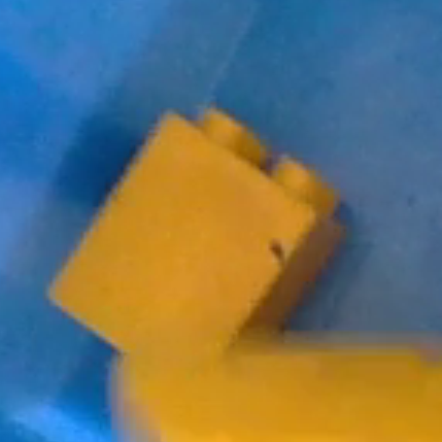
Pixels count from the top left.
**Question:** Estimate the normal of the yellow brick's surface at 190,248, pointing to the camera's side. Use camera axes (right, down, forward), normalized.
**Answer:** x=-0.15, y=-0.16, z=-0.98

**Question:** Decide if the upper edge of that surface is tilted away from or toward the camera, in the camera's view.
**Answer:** Away from the camera

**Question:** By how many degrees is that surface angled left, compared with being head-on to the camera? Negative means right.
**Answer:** 10

